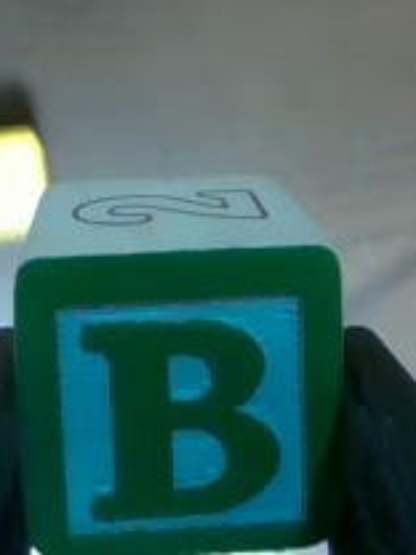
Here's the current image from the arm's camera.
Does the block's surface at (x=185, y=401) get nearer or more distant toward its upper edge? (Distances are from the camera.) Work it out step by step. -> Normal (right, down, forward): [0.12, 0.28, -0.95]
Result: Nearer.
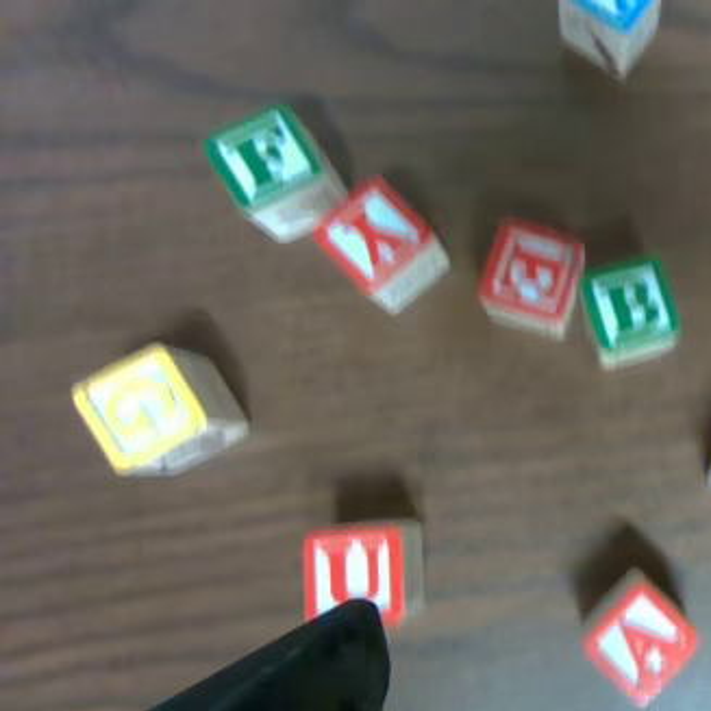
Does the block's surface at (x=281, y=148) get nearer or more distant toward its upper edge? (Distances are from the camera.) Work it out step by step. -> Normal (right, down, forward): [-0.31, -0.15, -0.94]
Result: More distant.
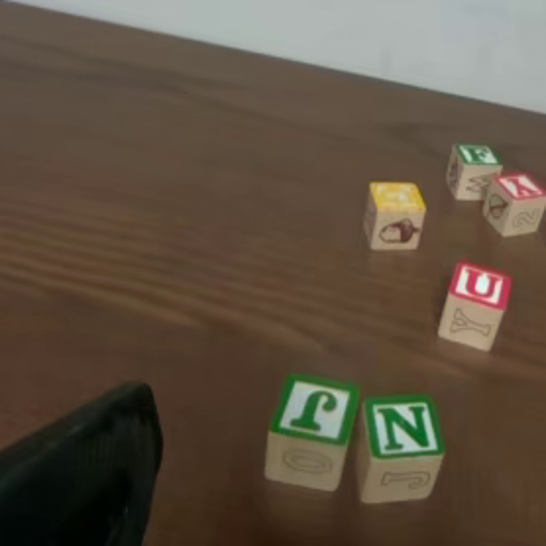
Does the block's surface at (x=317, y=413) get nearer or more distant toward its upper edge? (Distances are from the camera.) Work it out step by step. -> Normal (right, down, forward): [0.05, -0.75, -0.66]
Result: More distant.
